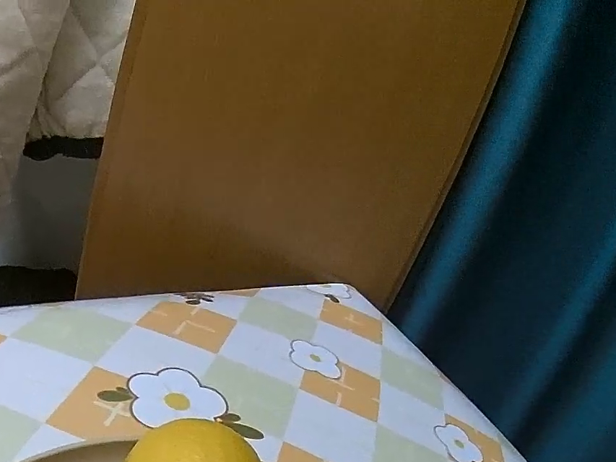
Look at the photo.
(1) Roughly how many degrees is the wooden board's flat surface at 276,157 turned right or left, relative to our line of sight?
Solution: 8 deg right
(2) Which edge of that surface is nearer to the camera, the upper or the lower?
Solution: upper
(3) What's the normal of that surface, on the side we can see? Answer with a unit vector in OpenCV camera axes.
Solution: (0.18, 0.38, -0.91)
